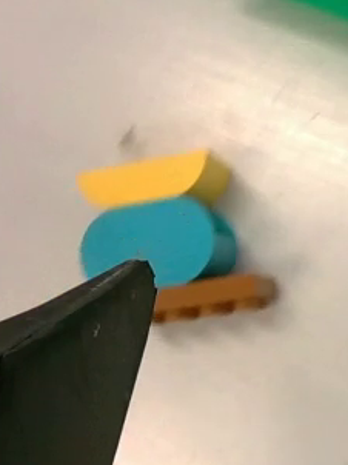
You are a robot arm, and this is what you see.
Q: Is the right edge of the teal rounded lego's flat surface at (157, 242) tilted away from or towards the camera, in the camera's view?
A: Towards.
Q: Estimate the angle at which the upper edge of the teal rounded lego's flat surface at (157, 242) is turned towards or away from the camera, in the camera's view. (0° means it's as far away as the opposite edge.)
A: Away by 8°.
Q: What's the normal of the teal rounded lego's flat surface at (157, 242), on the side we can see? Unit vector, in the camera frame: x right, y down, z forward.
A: x=-0.41, y=-0.14, z=-0.90
